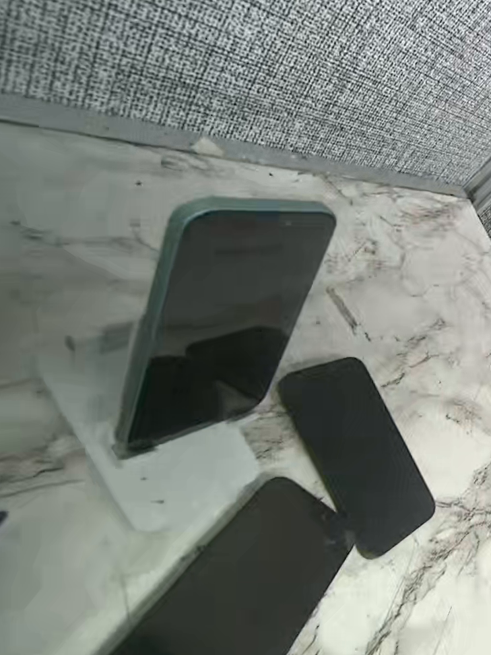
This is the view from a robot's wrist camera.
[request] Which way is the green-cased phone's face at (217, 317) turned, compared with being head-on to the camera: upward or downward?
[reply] down
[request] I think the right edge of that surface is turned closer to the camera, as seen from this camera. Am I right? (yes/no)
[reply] no
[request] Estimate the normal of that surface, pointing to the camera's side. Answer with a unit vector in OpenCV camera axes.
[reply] x=0.51, y=0.66, z=-0.55
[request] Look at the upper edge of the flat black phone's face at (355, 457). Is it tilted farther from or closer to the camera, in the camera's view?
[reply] farther
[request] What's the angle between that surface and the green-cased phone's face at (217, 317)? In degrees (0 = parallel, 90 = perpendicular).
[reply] 73°
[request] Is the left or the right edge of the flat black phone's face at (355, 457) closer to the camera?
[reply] left
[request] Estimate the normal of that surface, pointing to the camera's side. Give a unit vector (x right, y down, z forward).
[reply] x=0.32, y=-0.48, z=-0.82
